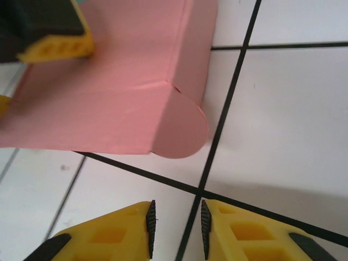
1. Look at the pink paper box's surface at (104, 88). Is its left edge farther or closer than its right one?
farther
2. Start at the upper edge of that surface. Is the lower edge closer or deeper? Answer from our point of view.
closer
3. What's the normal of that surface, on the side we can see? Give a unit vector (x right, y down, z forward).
[-0.45, -0.39, -0.80]
